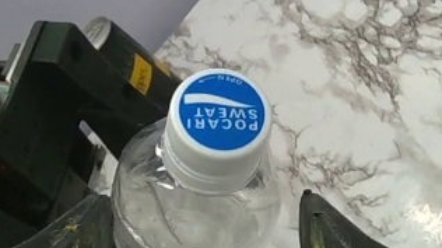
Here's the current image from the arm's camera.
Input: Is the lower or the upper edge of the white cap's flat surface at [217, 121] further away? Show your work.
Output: Normal (right, down, forward): x=0.14, y=-0.43, z=-0.89
Result: The upper edge
